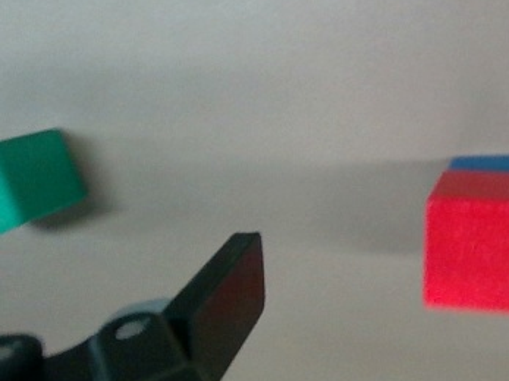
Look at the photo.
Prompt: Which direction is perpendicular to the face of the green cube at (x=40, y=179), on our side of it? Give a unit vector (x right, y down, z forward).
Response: [0.79, -0.29, -0.54]

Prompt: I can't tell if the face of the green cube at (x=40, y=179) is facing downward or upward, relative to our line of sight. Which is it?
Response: up

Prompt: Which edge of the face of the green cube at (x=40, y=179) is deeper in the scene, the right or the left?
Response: right

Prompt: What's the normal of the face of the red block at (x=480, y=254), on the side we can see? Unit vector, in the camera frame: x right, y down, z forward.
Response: [-0.43, 0.22, -0.88]

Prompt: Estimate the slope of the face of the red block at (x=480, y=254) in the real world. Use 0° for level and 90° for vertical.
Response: 3°

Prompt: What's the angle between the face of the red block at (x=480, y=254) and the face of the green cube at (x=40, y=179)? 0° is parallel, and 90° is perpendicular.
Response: 86°

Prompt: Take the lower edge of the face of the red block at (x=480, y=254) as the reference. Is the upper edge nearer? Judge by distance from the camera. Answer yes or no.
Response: yes

